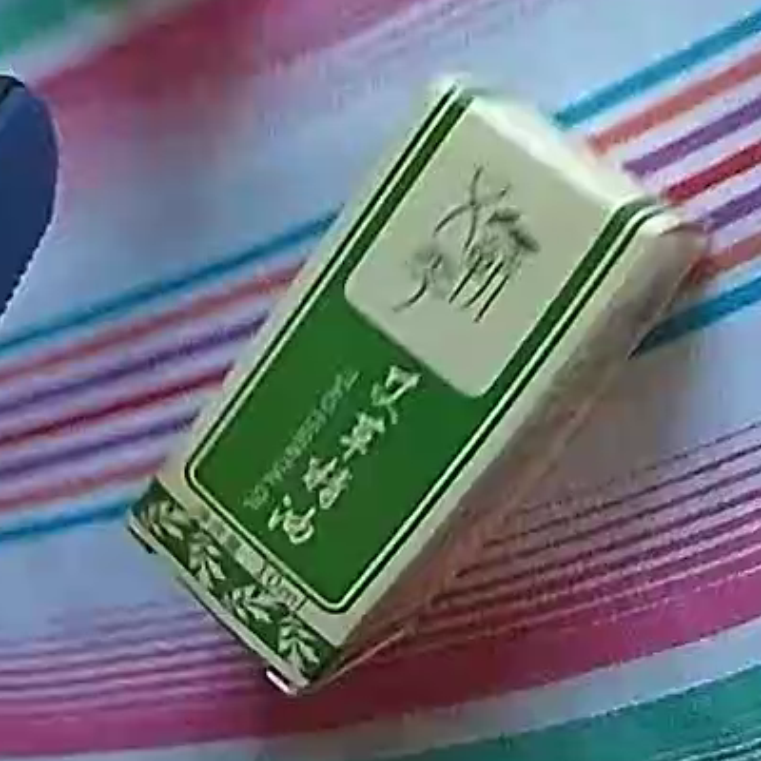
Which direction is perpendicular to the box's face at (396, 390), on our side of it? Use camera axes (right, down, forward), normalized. x=-0.42, y=0.11, z=-0.90
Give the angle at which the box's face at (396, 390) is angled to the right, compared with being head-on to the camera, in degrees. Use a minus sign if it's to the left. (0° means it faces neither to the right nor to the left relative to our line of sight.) -24
